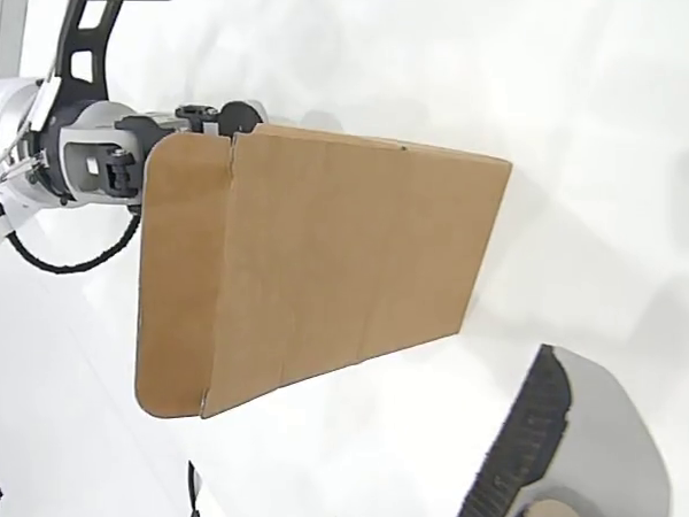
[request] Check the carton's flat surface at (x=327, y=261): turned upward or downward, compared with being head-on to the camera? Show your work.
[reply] Normal (right, down, forward): x=0.76, y=0.29, z=-0.59
Result: downward
